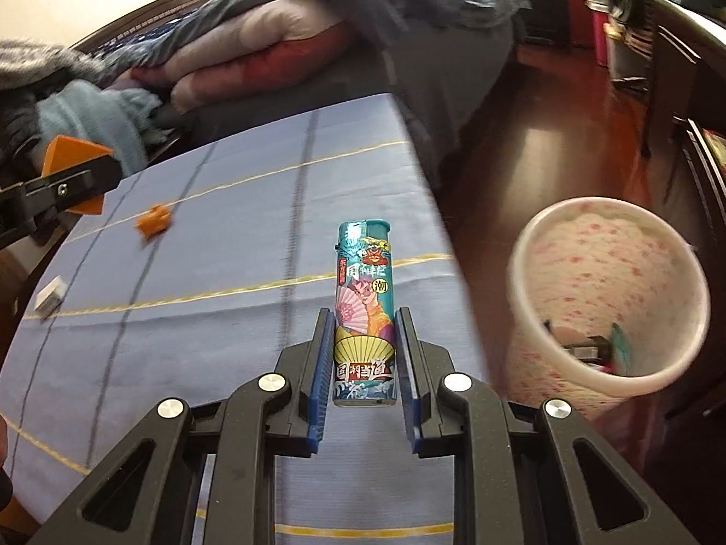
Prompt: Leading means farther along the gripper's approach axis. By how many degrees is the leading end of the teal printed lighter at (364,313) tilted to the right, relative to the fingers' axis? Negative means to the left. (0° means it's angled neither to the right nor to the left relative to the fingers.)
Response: -1

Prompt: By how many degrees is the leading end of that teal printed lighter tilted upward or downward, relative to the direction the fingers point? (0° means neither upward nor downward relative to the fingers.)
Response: up by 35 degrees

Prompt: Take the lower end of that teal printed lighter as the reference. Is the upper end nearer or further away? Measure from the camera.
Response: further away

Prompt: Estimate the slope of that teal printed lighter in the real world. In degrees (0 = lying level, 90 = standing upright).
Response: 6 degrees

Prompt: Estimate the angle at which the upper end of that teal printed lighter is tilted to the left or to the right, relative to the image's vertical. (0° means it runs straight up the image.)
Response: left by 1 degree

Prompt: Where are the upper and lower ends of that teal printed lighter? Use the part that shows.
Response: (362,219) and (365,406)

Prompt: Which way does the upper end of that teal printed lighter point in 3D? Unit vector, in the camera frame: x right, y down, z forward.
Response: [-0.01, -0.83, 0.55]

